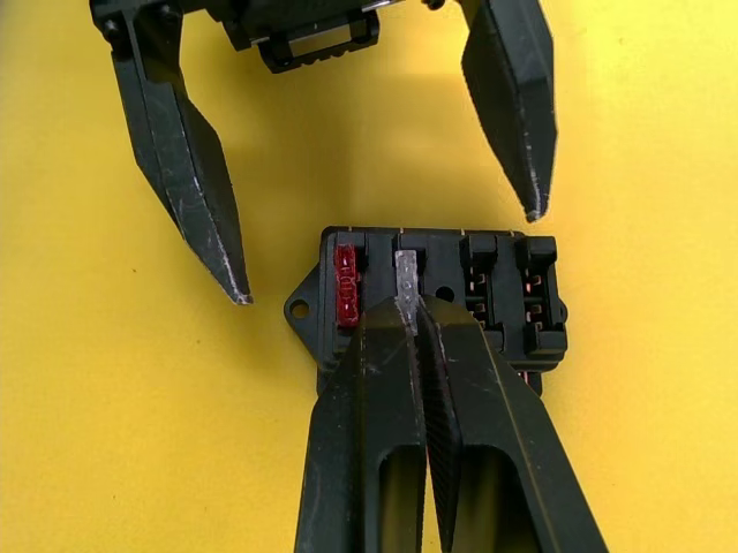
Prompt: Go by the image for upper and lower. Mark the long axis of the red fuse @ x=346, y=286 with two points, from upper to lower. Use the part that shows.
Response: x=344, y=245 and x=349, y=328

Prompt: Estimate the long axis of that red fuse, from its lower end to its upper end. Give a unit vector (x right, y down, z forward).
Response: x=-0.06, y=-0.96, z=0.26

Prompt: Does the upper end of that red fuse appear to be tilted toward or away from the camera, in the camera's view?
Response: Away.

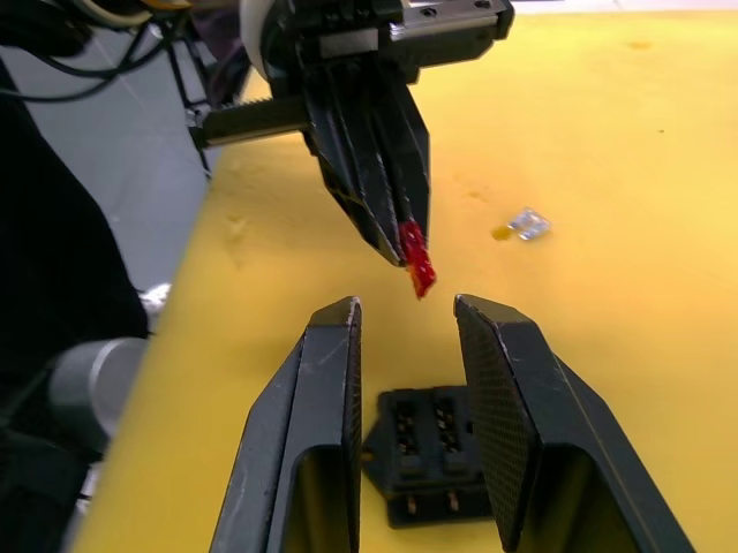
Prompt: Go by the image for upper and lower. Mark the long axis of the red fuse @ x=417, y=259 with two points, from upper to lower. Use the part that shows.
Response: x=407, y=221 and x=427, y=296

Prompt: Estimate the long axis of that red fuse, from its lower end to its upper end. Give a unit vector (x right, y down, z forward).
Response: x=-0.20, y=-0.91, z=0.37

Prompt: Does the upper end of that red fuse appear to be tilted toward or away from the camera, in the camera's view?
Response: Away.

